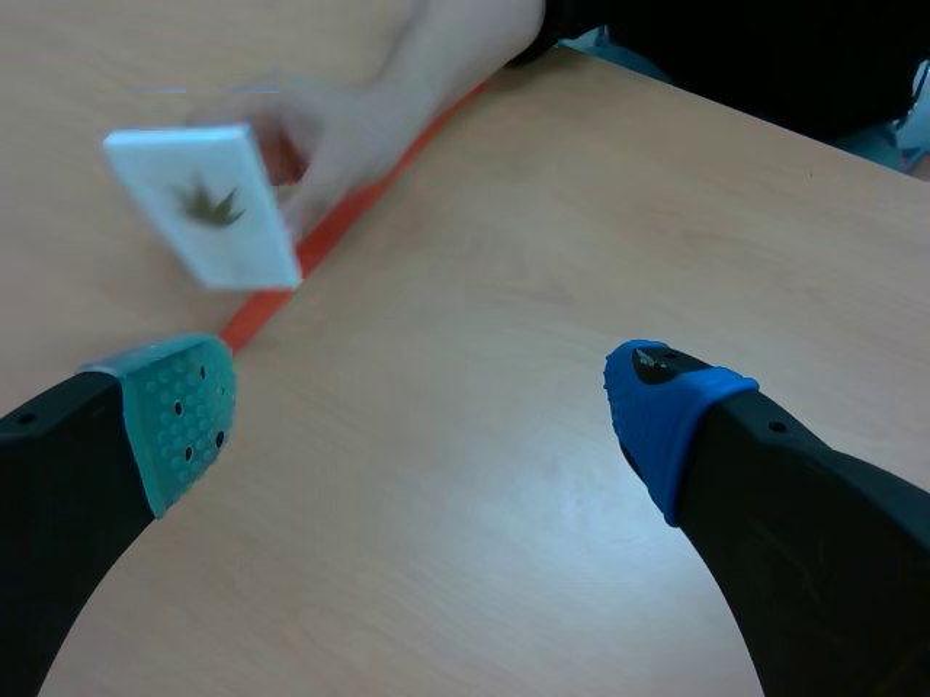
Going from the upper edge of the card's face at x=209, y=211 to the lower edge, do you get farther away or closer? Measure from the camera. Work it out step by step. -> Normal (right, down, forward): (0.02, 0.81, -0.58)
Result: farther away
